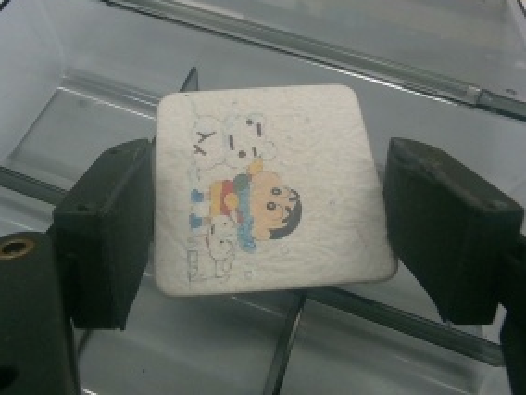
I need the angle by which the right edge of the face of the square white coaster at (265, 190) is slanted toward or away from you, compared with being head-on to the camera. away by 4°
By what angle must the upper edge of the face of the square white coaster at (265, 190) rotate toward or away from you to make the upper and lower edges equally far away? turn it toward me by 22°
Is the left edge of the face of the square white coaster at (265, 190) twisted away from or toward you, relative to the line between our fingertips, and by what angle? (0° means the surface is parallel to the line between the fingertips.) 0°
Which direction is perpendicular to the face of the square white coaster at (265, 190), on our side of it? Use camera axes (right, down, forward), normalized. [0.06, -0.36, -0.93]
